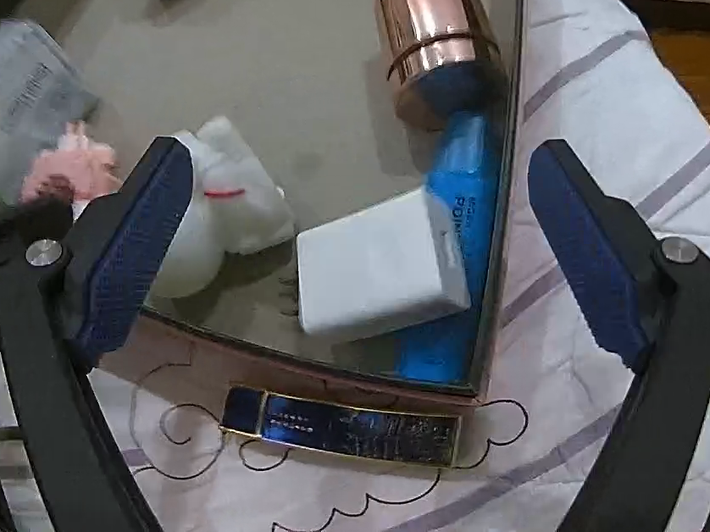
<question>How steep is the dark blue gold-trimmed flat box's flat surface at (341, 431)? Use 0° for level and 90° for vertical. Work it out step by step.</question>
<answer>Normal (right, down, forward): x=-0.14, y=-0.28, z=-0.95
Up: x=-0.18, y=-0.24, z=-0.95
Result: 3 deg</answer>
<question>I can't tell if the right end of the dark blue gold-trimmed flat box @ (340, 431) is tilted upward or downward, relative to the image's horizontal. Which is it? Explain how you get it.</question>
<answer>Ends: right (458, 443); left (224, 405)
Result: down</answer>
